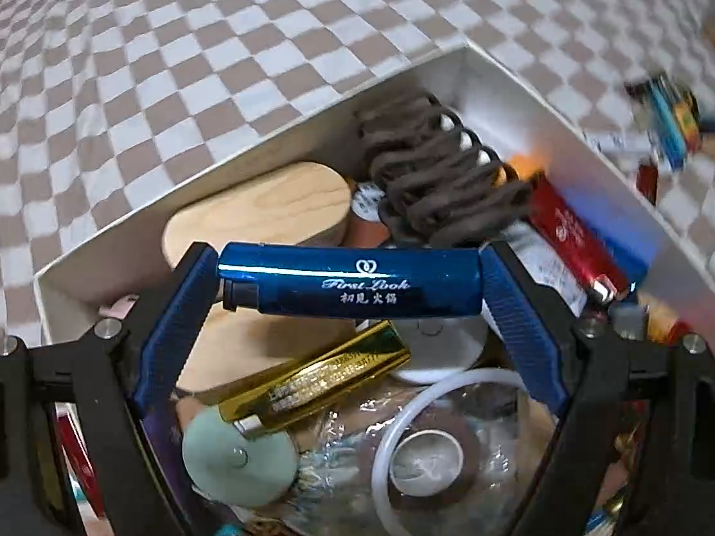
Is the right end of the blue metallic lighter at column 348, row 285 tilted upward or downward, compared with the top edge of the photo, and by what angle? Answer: down by 2 degrees
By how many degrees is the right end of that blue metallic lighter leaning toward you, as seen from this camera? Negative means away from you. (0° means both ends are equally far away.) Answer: 2
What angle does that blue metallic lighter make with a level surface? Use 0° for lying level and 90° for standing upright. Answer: 1 degree
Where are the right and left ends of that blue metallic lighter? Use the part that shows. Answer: column 481, row 283 and column 216, row 276
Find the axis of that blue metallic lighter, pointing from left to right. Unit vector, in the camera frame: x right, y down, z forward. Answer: x=1.00, y=0.02, z=-0.01
